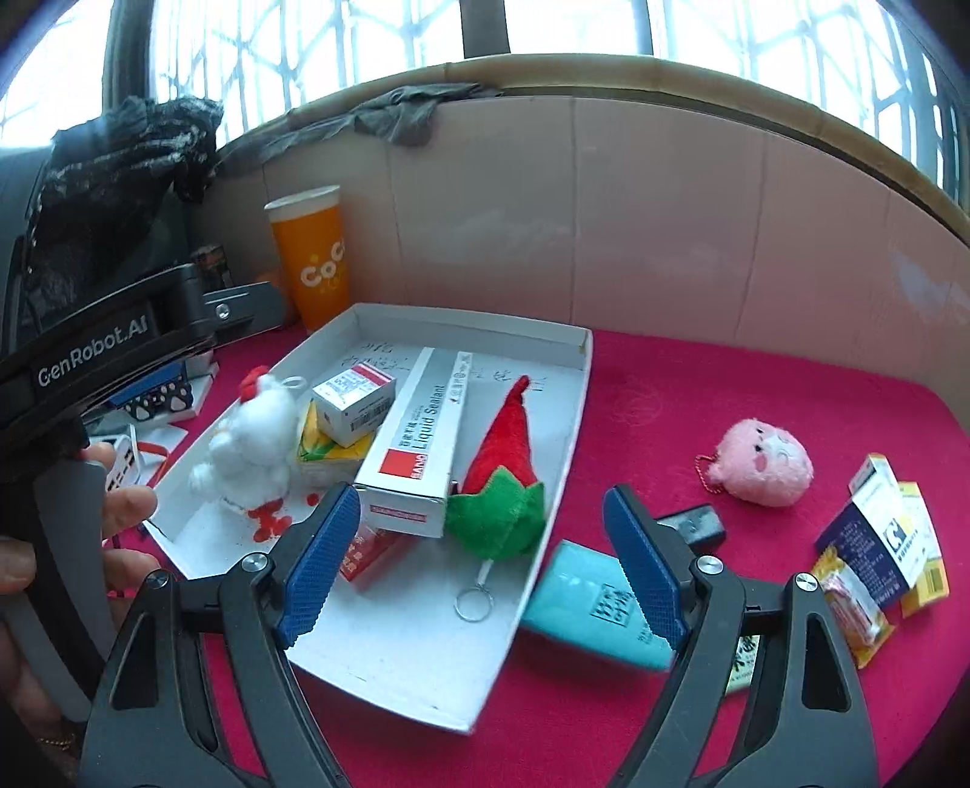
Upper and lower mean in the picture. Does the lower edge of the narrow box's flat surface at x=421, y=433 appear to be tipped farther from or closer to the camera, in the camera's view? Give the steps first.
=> Normal (right, down, forward): (0.11, -0.87, -0.48)
Result: Closer.
